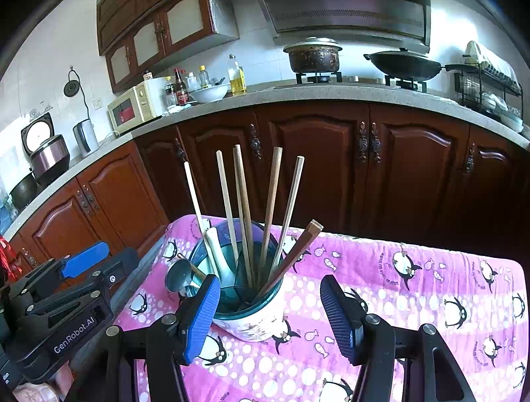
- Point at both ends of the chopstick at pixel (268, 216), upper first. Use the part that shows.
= (278, 147) and (259, 286)
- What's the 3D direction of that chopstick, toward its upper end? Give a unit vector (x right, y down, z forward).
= (0.12, -0.96, -0.26)
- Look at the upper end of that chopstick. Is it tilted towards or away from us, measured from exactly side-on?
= Towards us
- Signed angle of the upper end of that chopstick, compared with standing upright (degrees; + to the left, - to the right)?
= -19
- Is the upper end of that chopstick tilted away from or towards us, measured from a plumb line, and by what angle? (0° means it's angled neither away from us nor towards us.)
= Away from us by 17 degrees
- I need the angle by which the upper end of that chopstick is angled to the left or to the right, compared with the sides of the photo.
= To the right by 8 degrees
